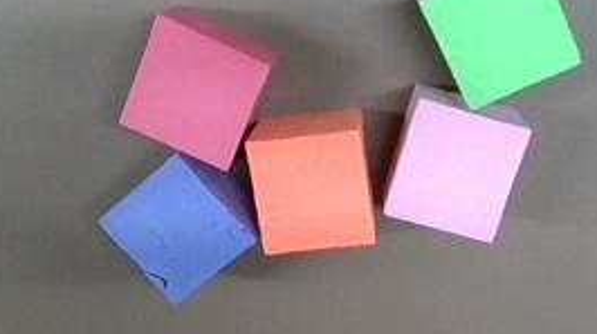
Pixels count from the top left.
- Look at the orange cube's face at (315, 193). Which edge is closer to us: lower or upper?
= upper
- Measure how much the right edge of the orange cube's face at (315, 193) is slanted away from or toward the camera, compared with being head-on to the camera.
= 5 degrees toward
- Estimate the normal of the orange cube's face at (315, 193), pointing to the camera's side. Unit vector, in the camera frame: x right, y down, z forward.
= [-0.10, 0.24, -0.97]
